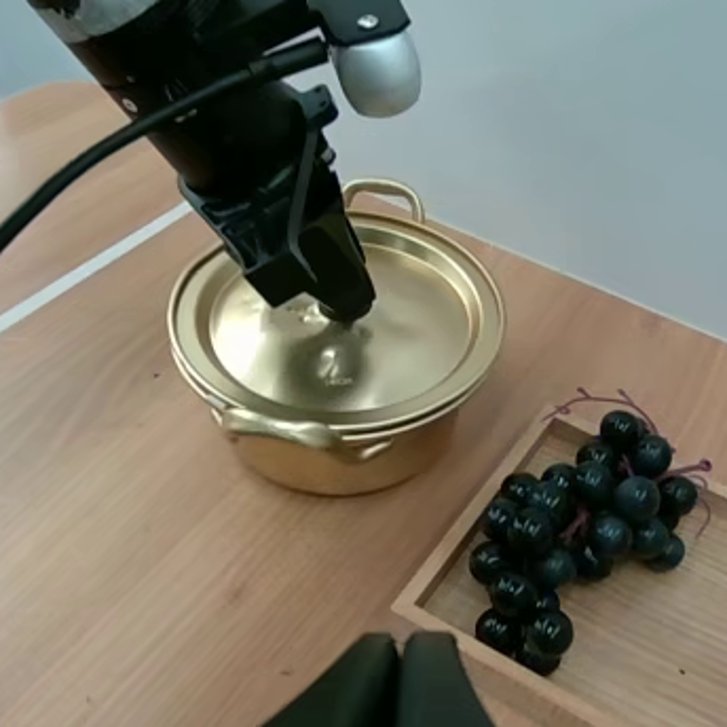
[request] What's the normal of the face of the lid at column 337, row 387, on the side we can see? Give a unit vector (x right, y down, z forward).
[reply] x=0.01, y=-0.74, z=-0.67
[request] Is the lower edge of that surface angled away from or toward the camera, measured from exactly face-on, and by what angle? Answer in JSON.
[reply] {"direction": "toward", "degrees": 46}
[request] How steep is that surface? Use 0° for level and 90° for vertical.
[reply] 1 deg.
